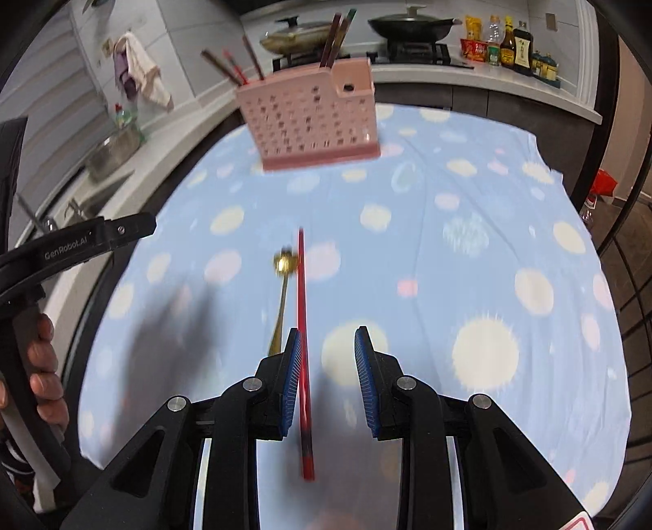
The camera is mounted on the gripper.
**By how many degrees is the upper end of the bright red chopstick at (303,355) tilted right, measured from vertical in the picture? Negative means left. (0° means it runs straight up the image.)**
-2

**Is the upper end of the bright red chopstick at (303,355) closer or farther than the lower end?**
farther

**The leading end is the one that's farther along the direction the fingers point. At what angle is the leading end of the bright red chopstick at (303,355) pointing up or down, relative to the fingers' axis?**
up by 39°

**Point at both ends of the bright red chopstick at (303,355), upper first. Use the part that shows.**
(301,228) and (309,480)

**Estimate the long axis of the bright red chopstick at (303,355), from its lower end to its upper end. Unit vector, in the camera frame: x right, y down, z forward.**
(-0.06, -0.78, 0.62)

